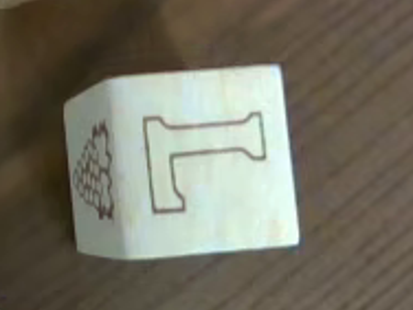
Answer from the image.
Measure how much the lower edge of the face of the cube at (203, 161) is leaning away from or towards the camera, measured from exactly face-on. 6 degrees towards the camera.
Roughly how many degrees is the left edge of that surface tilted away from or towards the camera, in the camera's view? 24 degrees towards the camera.
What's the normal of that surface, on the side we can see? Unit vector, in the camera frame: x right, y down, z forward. (0.41, -0.10, -0.90)
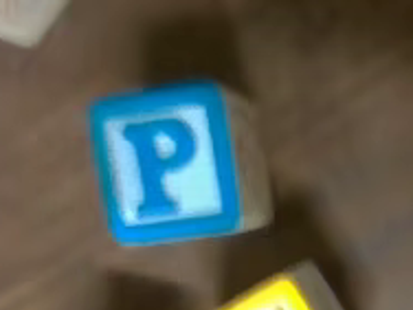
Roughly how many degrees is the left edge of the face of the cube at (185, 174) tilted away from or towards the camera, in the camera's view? 21 degrees away from the camera.
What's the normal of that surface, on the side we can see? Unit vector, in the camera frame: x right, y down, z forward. (-0.34, -0.01, -0.94)
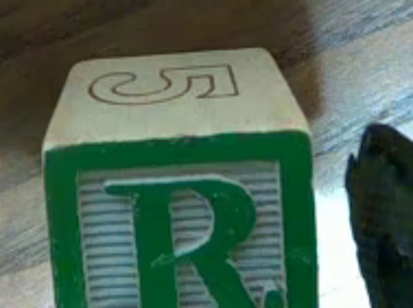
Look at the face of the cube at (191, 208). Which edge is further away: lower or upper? The lower edge.
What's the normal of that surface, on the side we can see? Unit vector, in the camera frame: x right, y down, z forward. (0.06, 0.39, -0.92)
